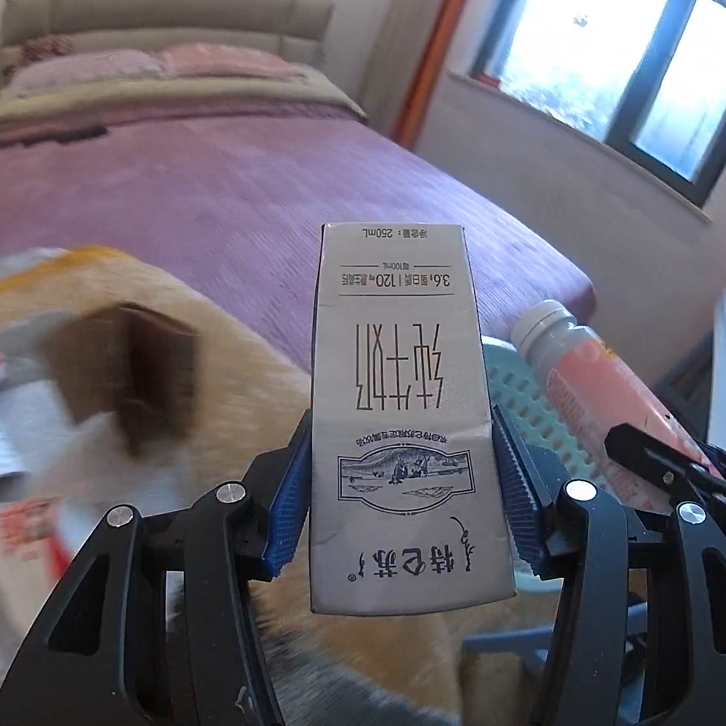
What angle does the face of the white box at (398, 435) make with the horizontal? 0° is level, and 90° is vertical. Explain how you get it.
Normal (right, down, forward): x=-0.07, y=-0.41, z=-0.91
Up: x=0.26, y=-0.66, z=-0.70
Result: 26°.
